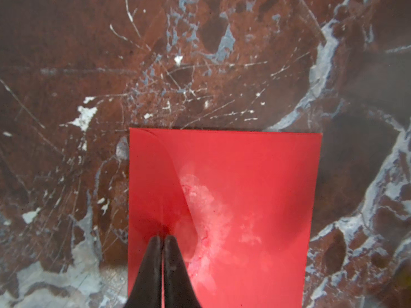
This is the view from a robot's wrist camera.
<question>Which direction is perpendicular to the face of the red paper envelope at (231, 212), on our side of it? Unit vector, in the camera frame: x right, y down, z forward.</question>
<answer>(0.39, 0.16, -0.91)</answer>
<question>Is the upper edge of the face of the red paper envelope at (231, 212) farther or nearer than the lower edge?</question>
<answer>Nearer</answer>
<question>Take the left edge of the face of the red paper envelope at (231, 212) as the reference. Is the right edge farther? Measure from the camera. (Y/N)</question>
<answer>Y</answer>
